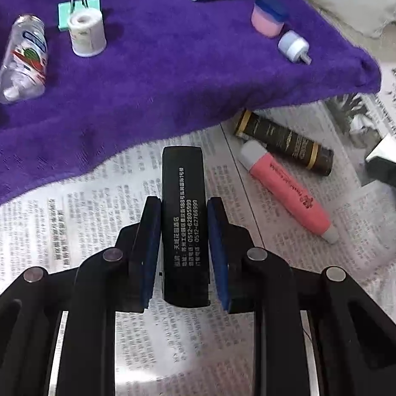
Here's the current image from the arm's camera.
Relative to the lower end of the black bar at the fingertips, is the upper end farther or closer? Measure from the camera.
farther
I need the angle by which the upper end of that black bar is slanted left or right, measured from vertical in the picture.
left by 3 degrees
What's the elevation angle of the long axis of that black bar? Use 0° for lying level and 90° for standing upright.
2 degrees
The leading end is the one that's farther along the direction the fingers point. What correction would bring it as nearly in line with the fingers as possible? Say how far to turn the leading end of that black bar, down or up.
turn it down by 46 degrees
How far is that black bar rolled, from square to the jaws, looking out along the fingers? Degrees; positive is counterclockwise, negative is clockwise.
4
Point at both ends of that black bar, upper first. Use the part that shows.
180,145 and 189,308
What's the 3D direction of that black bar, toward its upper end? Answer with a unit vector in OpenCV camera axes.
x=-0.07, y=-0.96, z=0.26
